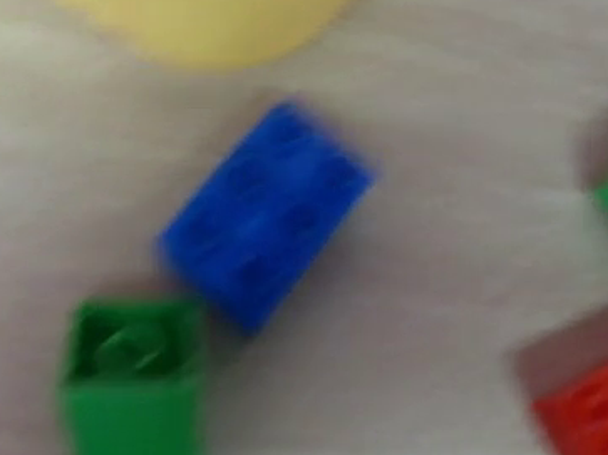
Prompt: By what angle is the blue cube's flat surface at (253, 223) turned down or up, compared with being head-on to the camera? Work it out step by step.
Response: Normal (right, down, forward): (0.19, -0.26, -0.95)
Result: 16 degrees up

